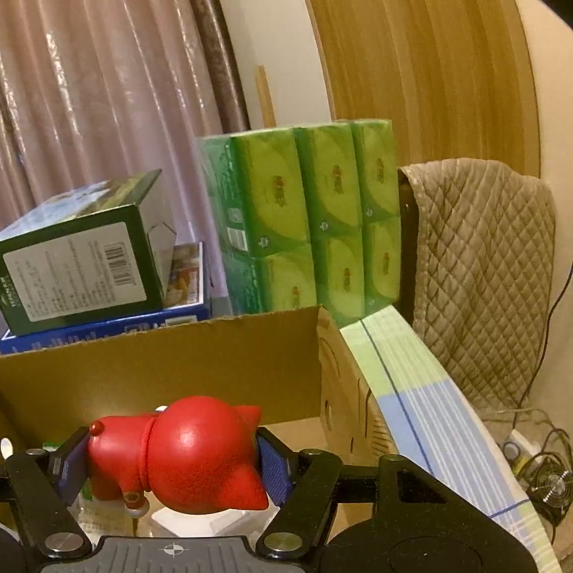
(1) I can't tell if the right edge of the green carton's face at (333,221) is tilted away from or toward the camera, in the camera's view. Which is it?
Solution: away
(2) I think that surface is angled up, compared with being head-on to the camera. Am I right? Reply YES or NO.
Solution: NO
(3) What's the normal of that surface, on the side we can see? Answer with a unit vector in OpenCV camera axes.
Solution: x=0.53, y=0.32, z=-0.78
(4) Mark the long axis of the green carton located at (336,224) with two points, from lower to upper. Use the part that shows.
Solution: (343,325) and (320,124)
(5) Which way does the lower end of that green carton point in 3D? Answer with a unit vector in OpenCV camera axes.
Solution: x=0.12, y=0.89, z=0.45
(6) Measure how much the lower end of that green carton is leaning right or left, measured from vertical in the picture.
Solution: right by 7°
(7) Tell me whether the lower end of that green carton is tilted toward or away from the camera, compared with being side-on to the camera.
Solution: away
